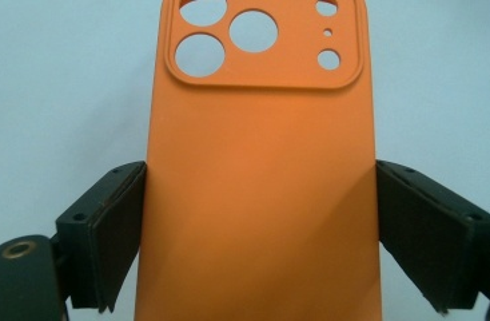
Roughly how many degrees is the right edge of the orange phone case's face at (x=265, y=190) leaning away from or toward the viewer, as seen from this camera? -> 6 degrees away from the viewer.
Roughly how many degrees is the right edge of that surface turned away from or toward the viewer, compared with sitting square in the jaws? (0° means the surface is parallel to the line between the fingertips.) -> 1 degree toward the viewer.
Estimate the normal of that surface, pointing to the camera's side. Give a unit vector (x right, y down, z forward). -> [0.04, -0.16, -0.99]
